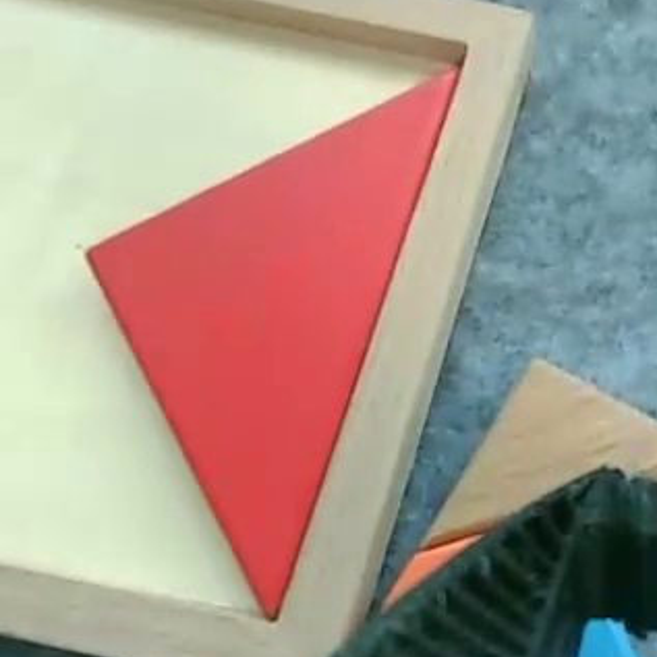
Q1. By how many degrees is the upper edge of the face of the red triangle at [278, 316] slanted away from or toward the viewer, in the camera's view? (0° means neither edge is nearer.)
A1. Away by 20 deg

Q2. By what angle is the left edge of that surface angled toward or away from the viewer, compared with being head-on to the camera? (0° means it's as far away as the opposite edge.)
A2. Away by 20 deg

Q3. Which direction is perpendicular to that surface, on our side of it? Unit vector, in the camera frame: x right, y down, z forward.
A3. [-0.29, -0.31, -0.91]

